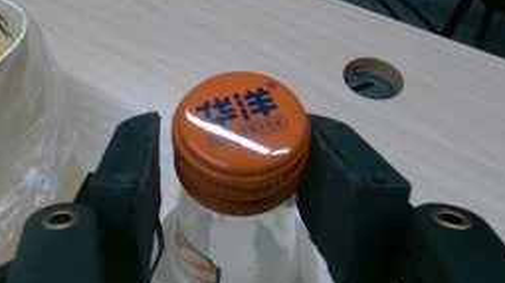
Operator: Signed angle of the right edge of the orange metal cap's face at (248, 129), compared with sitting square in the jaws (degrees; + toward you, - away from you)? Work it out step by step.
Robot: Normal (right, down, forward): (0.11, -0.65, -0.75)
Line between the fingertips: (0.99, 0.00, 0.15)
Result: 0
